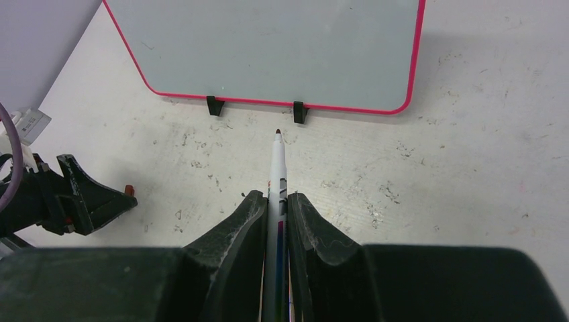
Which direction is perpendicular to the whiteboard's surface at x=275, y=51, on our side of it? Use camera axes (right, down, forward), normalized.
[-0.37, 0.67, -0.64]
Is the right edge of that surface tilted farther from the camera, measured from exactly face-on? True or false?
false
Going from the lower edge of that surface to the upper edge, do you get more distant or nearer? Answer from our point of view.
nearer
